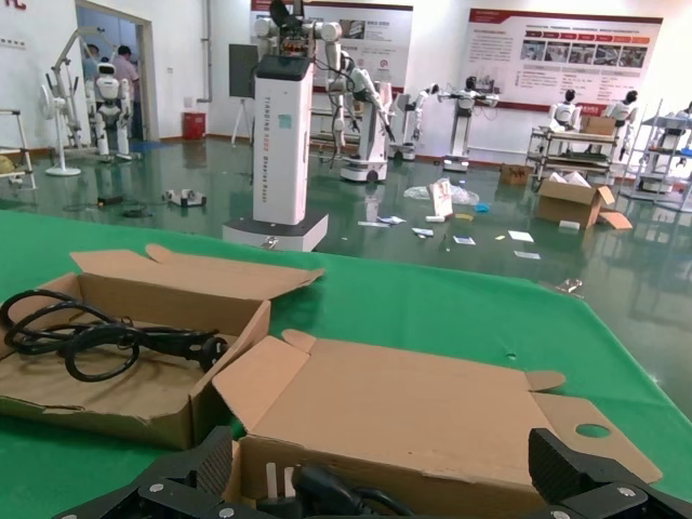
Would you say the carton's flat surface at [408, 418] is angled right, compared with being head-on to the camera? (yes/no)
Yes
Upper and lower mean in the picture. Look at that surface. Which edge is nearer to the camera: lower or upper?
Lower
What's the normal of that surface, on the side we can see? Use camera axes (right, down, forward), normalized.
[0.13, -0.98, -0.15]
